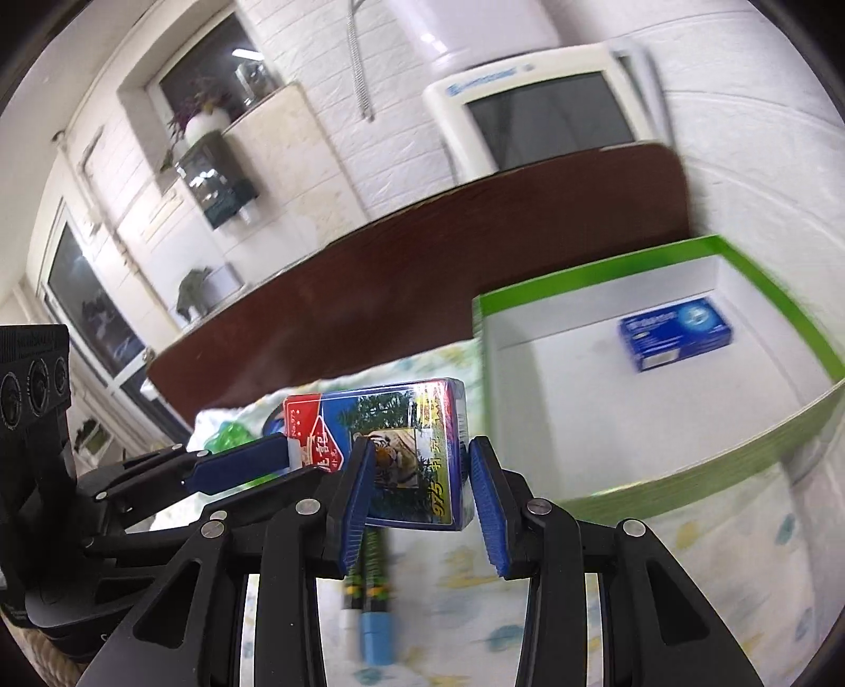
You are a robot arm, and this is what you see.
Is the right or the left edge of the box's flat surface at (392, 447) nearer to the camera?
right

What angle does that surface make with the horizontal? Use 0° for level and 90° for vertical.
39°

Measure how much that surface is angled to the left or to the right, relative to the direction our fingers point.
left by 27°

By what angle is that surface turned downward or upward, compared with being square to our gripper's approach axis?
up by 23°

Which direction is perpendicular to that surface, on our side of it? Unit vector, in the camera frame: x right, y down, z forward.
x=-0.42, y=-0.17, z=-0.89

